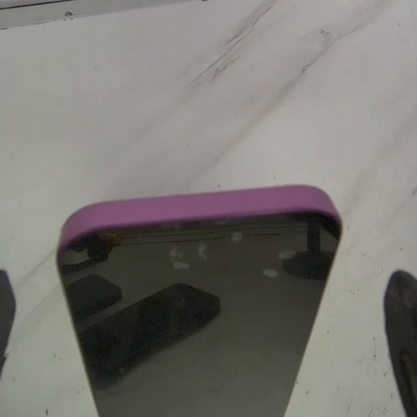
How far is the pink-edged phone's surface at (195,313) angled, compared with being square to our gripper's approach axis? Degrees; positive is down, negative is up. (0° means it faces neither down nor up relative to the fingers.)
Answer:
6
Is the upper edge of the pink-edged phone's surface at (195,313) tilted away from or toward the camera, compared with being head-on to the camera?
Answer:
toward
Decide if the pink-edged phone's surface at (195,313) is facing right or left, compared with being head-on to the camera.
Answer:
right
